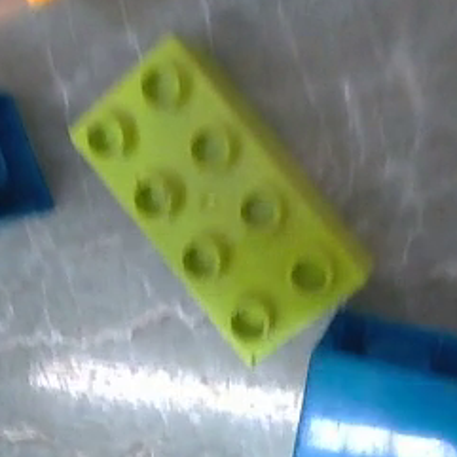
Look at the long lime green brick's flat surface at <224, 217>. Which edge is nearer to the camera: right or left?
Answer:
Right.
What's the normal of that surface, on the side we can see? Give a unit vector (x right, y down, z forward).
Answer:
(-0.24, 0.09, -0.97)
